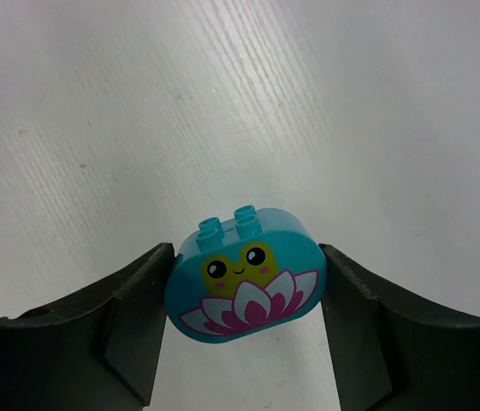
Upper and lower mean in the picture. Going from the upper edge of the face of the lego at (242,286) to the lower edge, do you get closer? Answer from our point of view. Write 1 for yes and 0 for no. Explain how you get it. Normal (right, down, forward): (0.06, 0.24, -0.97)
Result: 0
